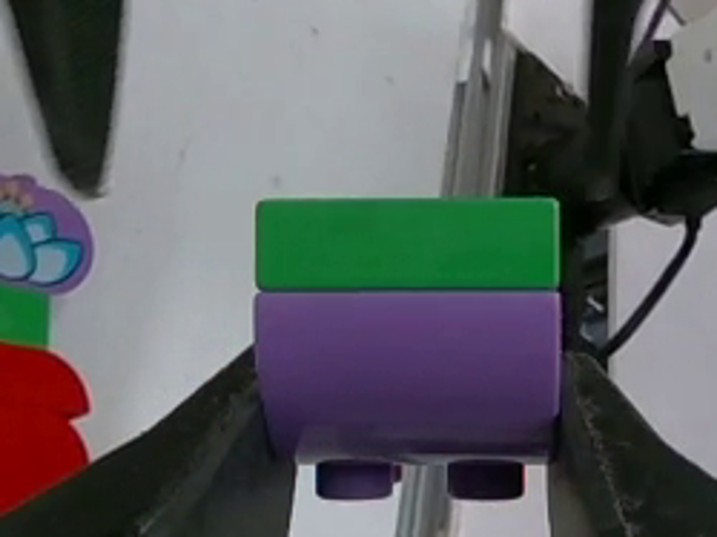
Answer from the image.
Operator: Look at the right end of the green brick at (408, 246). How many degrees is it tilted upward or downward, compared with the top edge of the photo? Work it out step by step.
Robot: Ends: right (557, 246); left (256, 246)
Result: 0°.
